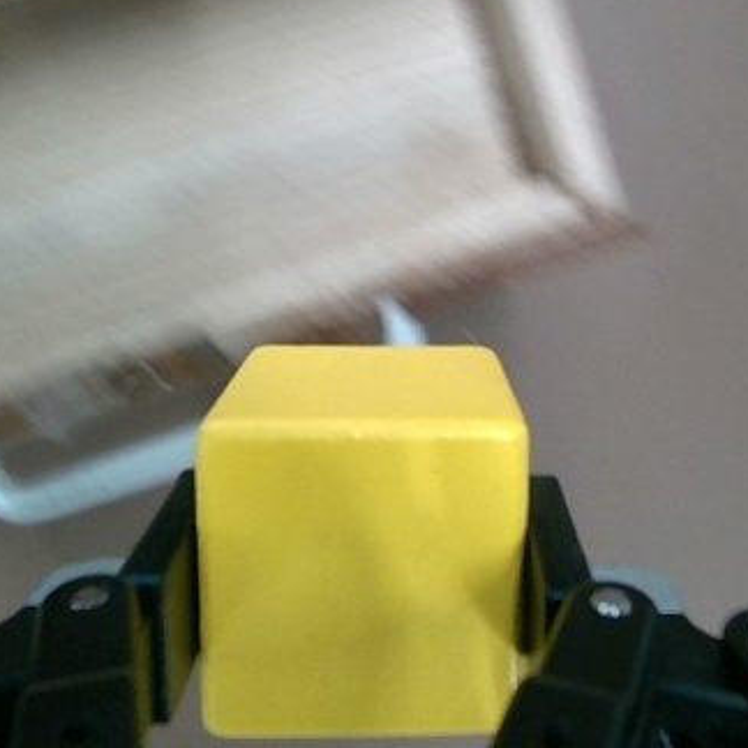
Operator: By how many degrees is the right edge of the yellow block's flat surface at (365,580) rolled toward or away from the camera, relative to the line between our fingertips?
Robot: away by 3 deg
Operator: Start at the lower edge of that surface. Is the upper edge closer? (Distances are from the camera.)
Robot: yes
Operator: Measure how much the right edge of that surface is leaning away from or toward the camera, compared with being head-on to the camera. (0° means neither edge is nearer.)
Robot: 0 deg
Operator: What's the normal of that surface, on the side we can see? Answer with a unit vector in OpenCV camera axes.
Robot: [0.00, 0.22, -0.98]
